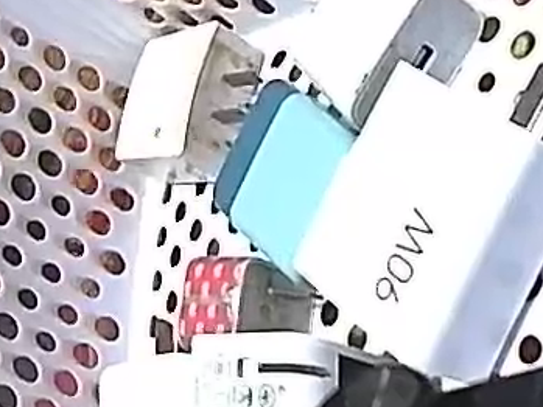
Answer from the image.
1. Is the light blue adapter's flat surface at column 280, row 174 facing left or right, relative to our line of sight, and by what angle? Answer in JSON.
{"direction": "left", "degrees": 48}
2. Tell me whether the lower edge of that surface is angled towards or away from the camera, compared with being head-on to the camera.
Towards.
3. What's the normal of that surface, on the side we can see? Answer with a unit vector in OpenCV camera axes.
(-0.71, -0.29, -0.64)
